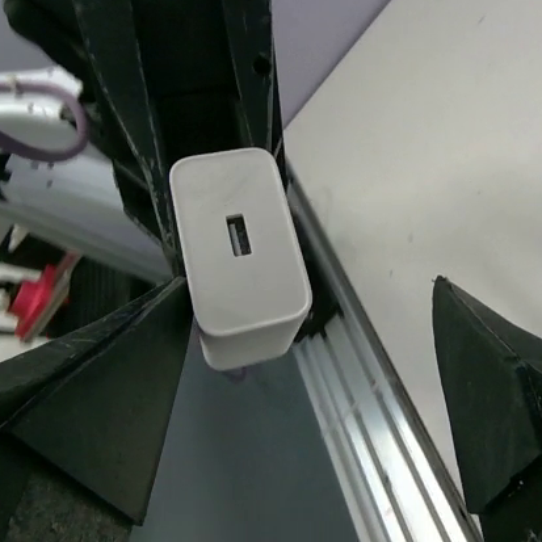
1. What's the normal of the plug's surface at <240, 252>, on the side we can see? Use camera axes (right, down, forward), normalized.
[0.07, -0.32, -0.94]
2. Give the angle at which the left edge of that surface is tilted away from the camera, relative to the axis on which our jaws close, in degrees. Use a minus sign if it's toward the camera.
-10
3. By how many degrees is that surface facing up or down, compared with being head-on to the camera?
21° up
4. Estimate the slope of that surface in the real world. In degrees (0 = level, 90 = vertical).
56°
